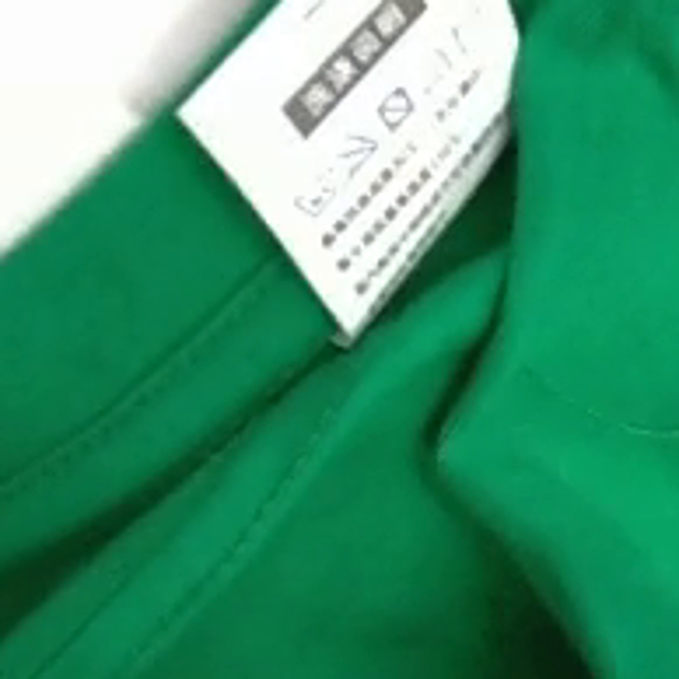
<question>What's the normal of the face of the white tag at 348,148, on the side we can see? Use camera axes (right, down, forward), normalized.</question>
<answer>(0.49, 0.23, -0.84)</answer>
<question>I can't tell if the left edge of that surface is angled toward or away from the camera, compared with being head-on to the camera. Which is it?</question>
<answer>Toward the camera.</answer>
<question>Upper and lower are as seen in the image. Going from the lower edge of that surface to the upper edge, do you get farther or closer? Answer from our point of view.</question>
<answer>Closer.</answer>
